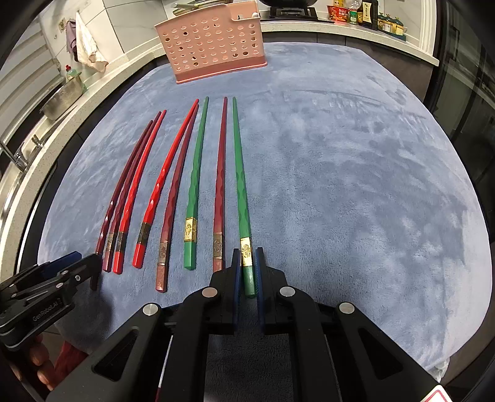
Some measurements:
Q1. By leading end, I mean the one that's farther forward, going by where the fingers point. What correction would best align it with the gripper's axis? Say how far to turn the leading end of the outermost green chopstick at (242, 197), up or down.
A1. Turn it down by 44°.

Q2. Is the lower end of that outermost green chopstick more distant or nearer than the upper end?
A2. Nearer.

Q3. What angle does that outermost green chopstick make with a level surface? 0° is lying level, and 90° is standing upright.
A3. 1°.

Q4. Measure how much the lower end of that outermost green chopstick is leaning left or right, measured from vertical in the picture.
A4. Right by 5°.

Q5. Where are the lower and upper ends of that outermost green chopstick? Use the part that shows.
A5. (251, 298) and (234, 97)

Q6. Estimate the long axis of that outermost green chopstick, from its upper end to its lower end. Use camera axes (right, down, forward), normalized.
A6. x=0.09, y=0.84, z=-0.54

